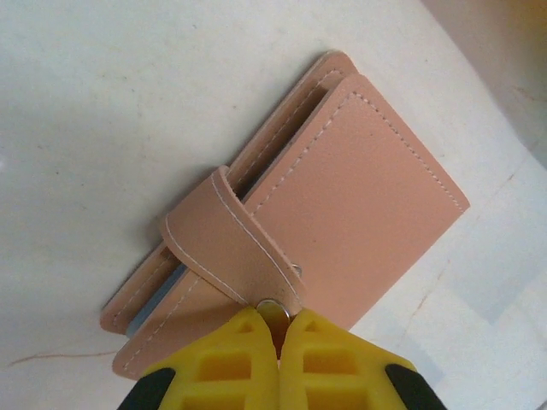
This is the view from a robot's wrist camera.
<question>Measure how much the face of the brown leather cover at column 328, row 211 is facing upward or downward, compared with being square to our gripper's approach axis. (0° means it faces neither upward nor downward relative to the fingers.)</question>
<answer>2 degrees down</answer>
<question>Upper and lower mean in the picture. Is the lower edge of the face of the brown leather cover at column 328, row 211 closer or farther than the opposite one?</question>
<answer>farther</answer>
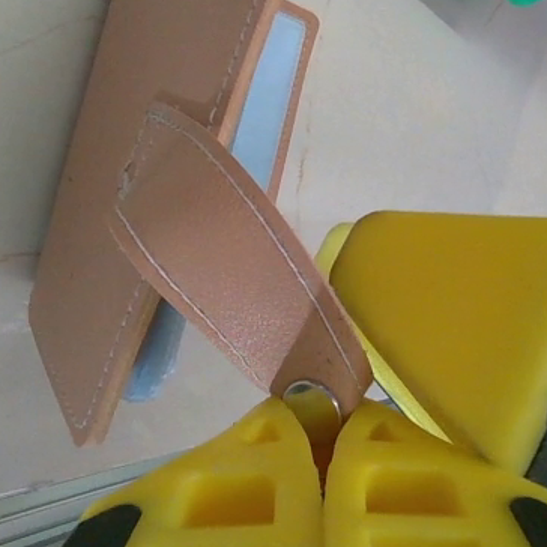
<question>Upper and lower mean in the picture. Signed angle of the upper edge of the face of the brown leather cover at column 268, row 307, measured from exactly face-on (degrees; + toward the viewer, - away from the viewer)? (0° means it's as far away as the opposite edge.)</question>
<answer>10</answer>
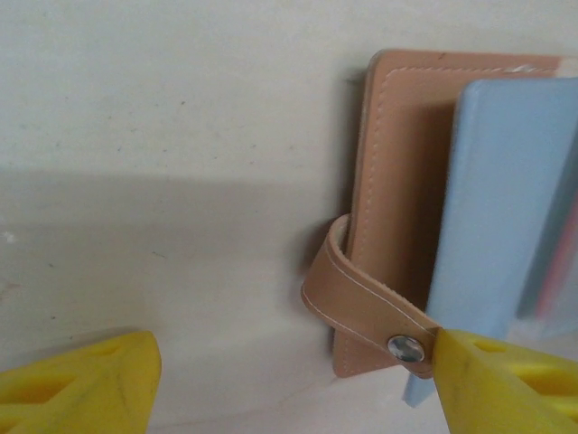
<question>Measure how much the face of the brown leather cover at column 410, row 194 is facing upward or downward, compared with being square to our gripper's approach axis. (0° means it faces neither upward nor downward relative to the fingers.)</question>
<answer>2 degrees up</answer>
